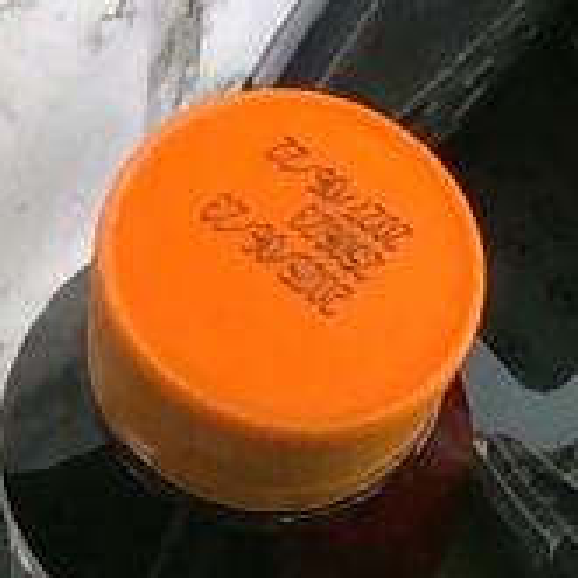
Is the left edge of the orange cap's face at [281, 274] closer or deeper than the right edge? closer
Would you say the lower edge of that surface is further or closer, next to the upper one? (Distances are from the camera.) closer
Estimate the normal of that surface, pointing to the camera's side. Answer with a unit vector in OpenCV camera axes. x=0.15, y=-0.41, z=-0.90
